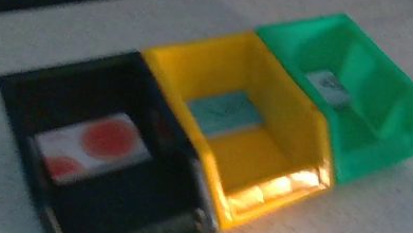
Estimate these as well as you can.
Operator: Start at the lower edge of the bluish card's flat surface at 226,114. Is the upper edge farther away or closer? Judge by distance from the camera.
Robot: farther away
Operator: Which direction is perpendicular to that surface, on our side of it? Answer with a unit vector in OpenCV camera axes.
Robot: [0.06, -0.71, -0.70]
